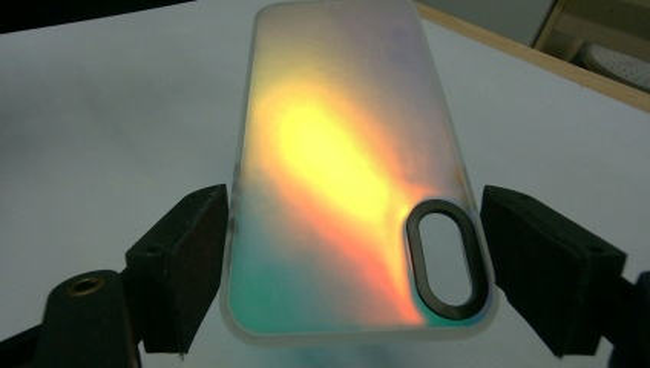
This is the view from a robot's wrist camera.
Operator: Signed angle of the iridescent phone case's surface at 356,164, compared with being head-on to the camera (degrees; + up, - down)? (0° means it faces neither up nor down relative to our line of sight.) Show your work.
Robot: Normal (right, down, forward): (-0.02, -0.49, -0.87)
Result: 33
